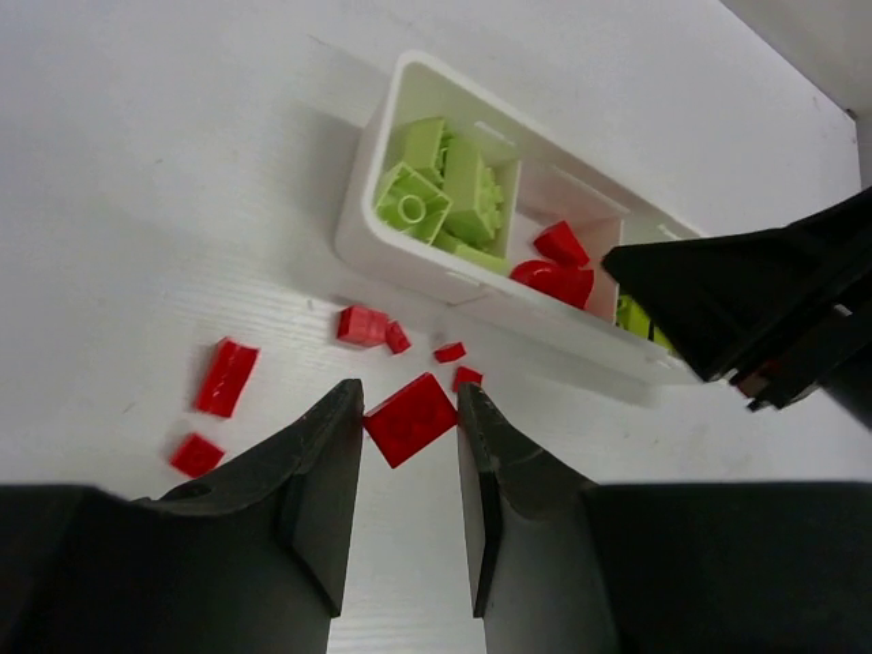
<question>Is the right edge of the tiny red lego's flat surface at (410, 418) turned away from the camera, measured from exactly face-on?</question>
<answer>yes</answer>
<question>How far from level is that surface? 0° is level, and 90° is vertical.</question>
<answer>20°</answer>
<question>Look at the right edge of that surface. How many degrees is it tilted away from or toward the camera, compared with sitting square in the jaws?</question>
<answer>away by 12°</answer>
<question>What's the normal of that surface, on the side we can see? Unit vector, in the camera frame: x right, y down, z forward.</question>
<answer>x=0.20, y=-0.11, z=-0.97</answer>
